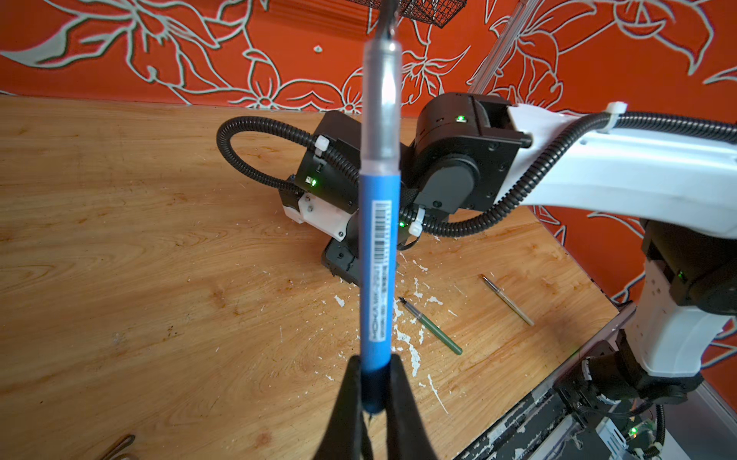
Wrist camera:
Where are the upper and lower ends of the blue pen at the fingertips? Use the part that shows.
(384, 0) and (375, 413)
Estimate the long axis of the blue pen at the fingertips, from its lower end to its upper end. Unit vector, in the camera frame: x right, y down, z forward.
x=0.01, y=-0.96, z=-0.28
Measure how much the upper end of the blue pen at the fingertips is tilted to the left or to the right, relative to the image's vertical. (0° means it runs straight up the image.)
To the right by 1 degree.
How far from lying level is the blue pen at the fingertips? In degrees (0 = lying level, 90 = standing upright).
51 degrees.
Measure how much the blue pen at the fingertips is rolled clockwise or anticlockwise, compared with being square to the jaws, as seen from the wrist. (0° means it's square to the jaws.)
Clockwise by 1 degree.
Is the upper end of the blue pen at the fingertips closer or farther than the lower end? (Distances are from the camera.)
Closer.
